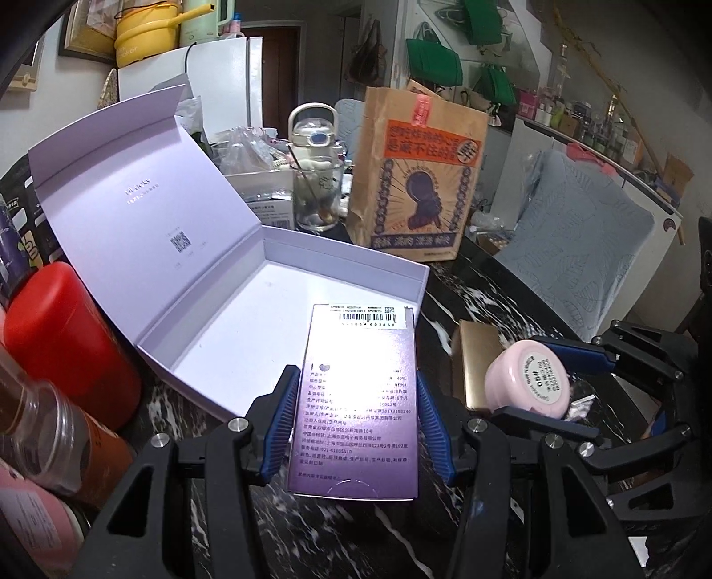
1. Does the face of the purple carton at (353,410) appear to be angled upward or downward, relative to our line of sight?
Upward.
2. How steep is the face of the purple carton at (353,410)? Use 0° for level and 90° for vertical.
9°.
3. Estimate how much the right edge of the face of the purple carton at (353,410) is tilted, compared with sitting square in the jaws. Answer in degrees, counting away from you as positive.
-2
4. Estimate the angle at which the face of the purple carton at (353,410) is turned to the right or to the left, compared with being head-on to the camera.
1° to the left.
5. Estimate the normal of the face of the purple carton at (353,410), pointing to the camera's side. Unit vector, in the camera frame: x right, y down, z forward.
[-0.01, -0.63, -0.78]
